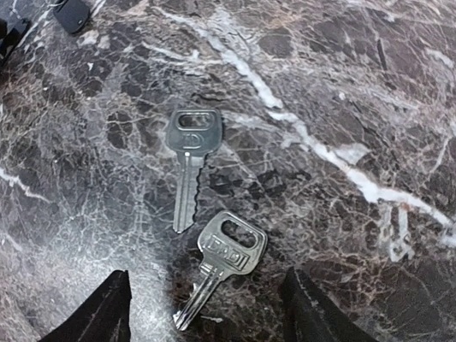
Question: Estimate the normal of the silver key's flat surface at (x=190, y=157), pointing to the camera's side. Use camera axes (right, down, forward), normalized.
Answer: [-0.17, -0.13, -0.98]

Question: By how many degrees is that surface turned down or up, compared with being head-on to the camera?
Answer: up by 11°

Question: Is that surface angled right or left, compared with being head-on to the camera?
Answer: left

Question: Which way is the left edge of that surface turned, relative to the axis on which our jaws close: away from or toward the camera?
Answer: away from the camera

